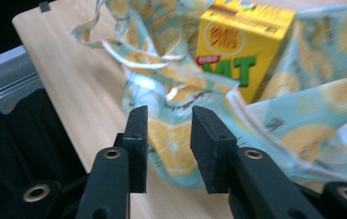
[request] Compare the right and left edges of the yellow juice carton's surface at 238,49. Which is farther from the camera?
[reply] Left.
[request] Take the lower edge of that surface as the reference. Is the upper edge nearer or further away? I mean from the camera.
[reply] Nearer.
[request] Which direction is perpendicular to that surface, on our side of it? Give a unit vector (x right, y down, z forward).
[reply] x=-0.53, y=0.68, z=-0.51
